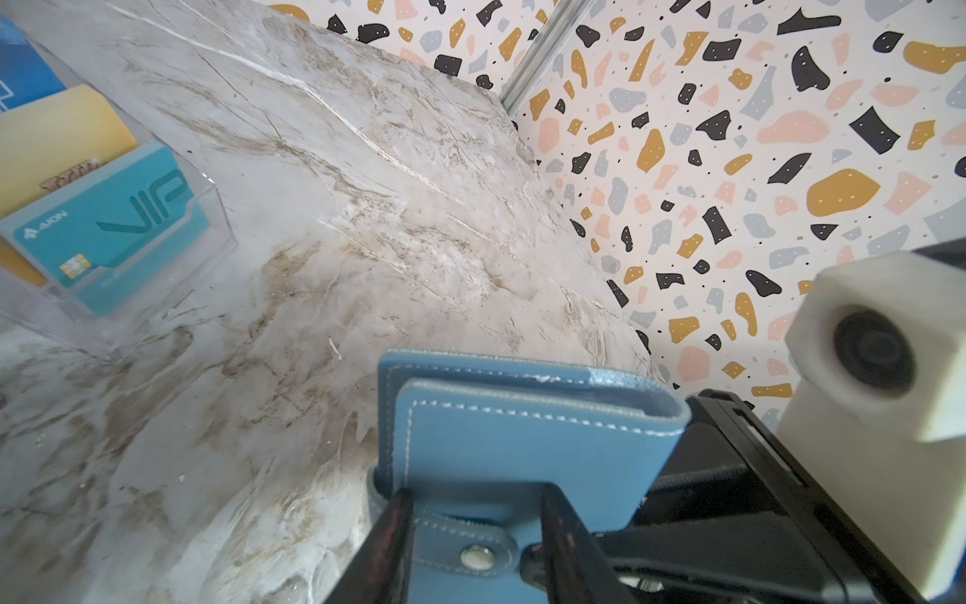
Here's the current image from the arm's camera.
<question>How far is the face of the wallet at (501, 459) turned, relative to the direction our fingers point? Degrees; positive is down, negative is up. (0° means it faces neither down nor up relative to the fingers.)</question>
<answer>2</answer>
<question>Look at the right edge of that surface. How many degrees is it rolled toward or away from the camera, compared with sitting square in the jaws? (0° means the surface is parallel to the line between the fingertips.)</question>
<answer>0 degrees</answer>
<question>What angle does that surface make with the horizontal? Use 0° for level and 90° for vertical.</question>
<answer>67 degrees</answer>
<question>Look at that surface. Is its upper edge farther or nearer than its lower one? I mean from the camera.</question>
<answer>nearer</answer>
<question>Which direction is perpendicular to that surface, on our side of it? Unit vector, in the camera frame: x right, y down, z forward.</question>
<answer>[0.03, 0.45, -0.89]</answer>
